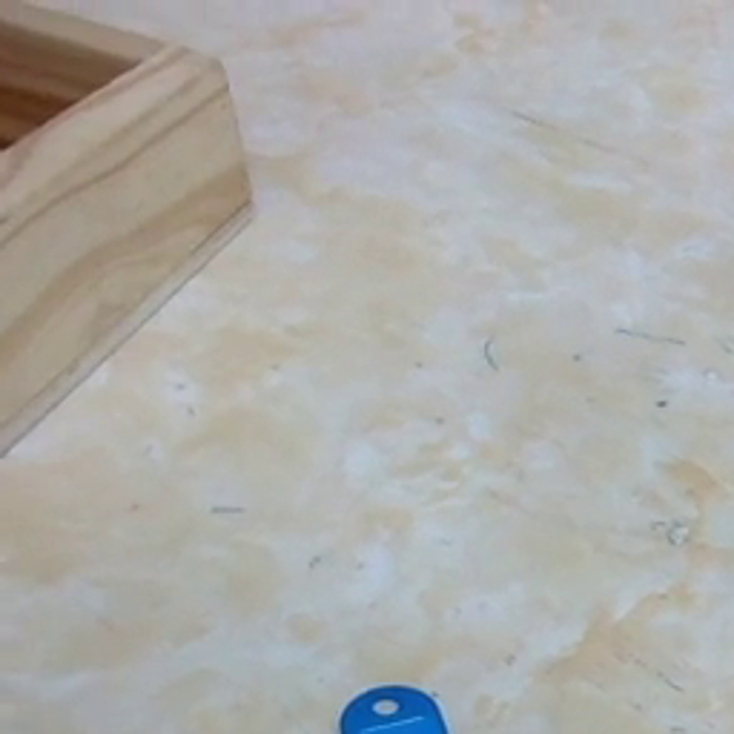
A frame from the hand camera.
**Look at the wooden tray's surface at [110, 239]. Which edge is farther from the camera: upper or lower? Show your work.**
Normal (right, down, forward): [0.92, 0.17, -0.36]
Result: the lower edge

